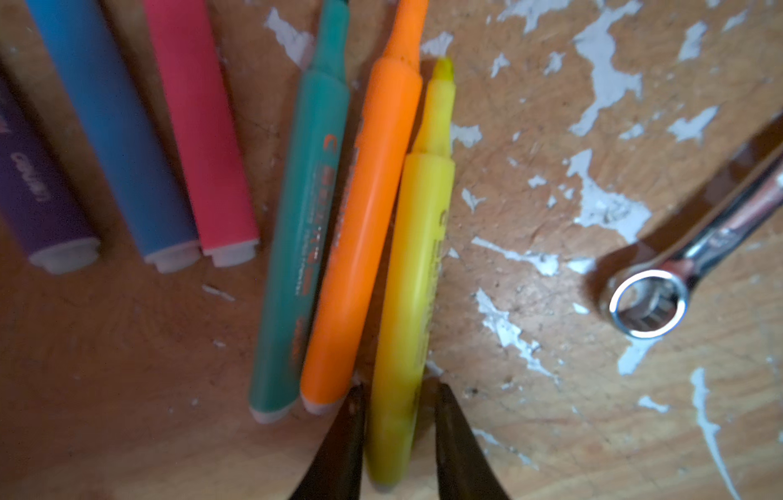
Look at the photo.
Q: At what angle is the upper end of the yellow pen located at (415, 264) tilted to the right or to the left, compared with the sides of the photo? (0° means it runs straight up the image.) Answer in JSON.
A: {"direction": "right", "degrees": 9}
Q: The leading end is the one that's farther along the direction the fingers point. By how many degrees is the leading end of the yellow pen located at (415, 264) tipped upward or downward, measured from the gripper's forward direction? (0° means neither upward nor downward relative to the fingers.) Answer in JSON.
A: {"direction": "up", "degrees": 67}
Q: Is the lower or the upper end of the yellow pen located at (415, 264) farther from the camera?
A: the lower end
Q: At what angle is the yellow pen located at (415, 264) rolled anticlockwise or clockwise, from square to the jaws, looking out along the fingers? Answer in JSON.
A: {"direction": "clockwise", "degrees": 10}
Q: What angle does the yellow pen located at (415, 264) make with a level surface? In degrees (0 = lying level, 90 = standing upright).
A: 3 degrees
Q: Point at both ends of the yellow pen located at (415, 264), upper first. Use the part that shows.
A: (446, 58) and (382, 489)
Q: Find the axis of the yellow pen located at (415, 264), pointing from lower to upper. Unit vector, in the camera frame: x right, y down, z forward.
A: (0.15, -0.98, -0.09)
